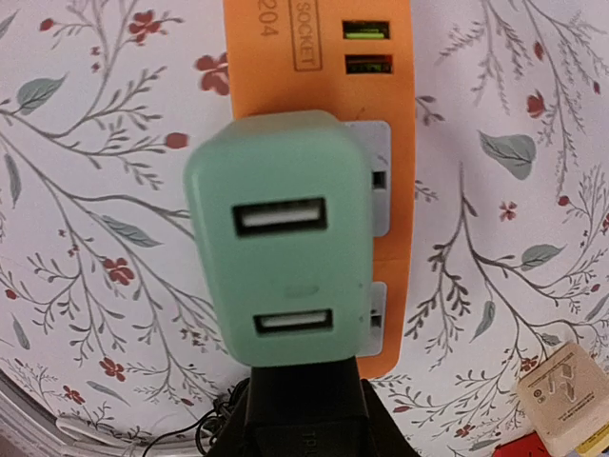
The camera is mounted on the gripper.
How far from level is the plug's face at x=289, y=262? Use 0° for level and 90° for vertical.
4°
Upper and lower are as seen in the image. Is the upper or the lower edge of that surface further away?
The lower edge
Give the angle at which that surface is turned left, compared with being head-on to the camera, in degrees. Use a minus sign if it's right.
-4
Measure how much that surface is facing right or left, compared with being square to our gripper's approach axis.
Right by 6°
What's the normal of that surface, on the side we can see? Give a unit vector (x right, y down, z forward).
(0.10, 0.36, -0.93)
